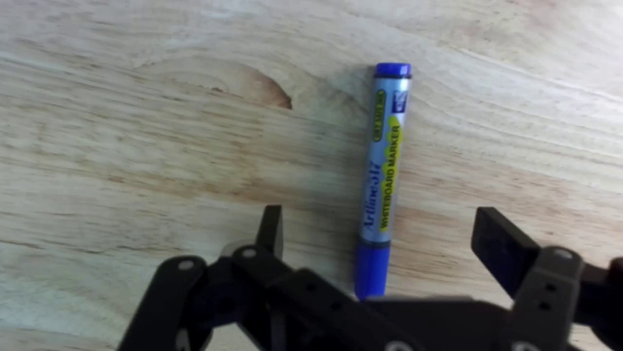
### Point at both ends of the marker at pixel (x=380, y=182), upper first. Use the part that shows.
(x=391, y=62) and (x=369, y=301)

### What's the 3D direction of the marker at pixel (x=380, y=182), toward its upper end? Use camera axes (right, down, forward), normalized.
x=0.03, y=-0.96, z=-0.29

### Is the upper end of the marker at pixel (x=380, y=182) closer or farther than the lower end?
Closer.

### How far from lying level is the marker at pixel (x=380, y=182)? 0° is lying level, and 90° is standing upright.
1°.

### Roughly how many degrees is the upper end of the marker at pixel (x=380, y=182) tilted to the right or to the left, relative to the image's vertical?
To the right by 5°.

